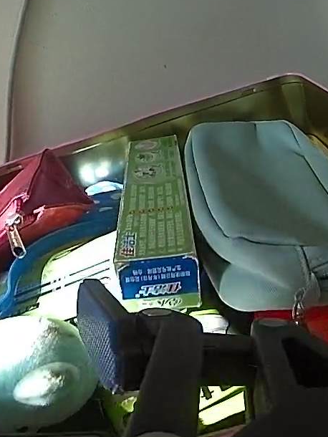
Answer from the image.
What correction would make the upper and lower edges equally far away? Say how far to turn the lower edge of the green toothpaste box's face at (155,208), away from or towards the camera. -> Turn it away from the camera by 66 deg
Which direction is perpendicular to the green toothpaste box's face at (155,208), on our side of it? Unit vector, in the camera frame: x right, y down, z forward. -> [-0.11, -0.90, -0.42]
